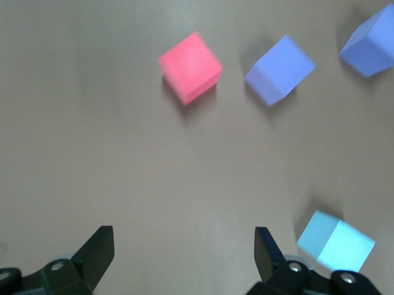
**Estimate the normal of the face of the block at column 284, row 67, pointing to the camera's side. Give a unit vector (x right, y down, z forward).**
x=0.04, y=-0.03, z=-1.00

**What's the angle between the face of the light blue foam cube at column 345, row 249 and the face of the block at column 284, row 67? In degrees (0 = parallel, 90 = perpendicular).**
1°

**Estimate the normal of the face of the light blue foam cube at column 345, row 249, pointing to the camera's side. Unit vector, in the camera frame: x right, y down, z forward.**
x=0.04, y=-0.04, z=-1.00

